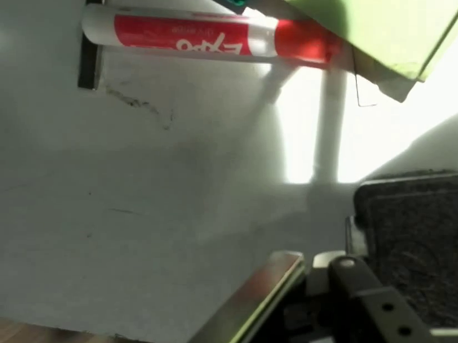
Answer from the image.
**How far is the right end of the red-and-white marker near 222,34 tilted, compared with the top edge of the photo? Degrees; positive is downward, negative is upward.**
4

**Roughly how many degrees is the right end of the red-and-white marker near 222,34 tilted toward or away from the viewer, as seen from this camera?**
toward by 28°

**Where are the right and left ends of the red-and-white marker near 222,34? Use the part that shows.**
340,44 and 82,24

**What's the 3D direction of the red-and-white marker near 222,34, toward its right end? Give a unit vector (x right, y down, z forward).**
x=0.90, y=0.11, z=-0.42

